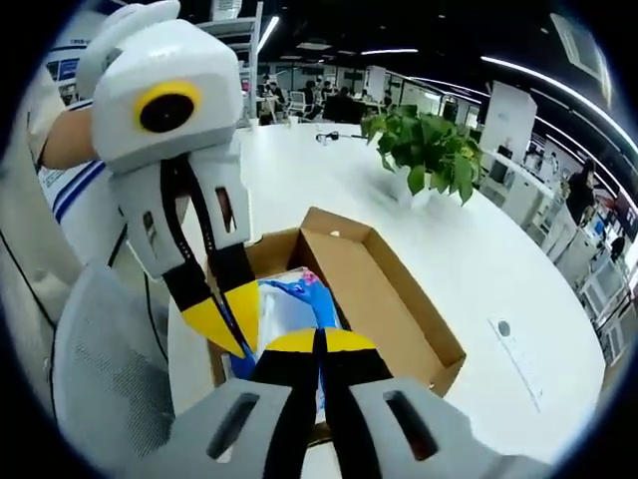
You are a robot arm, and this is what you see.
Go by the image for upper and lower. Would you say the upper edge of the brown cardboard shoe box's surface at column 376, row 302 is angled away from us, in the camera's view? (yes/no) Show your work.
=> Normal (right, down, forward): [0.52, -0.74, -0.43]
Result: yes
